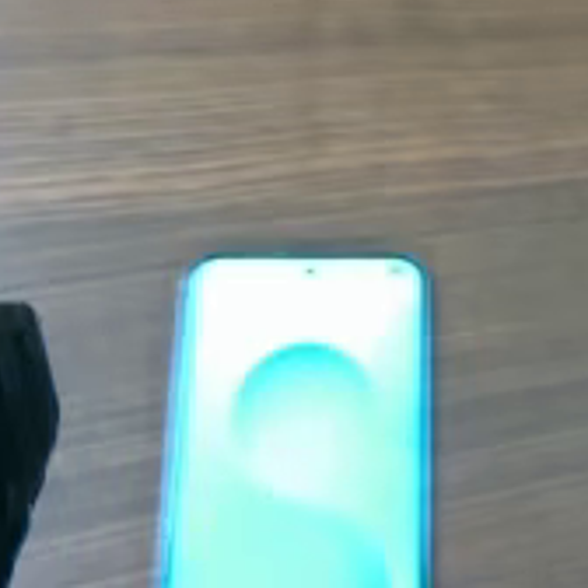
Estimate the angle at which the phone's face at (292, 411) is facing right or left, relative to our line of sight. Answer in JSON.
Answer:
{"direction": "right", "degrees": 1}
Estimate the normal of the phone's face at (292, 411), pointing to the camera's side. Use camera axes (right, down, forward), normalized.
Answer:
[0.02, -0.13, -0.99]
